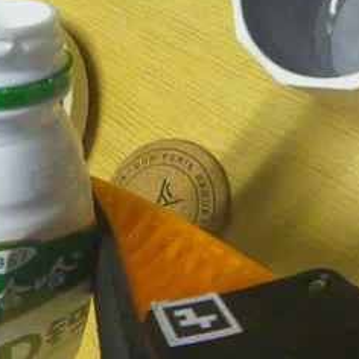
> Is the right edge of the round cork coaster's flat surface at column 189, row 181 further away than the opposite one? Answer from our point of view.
No.
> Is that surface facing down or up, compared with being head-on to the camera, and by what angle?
13 deg up.
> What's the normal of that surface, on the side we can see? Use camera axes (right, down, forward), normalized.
[-0.56, -0.20, -0.81]
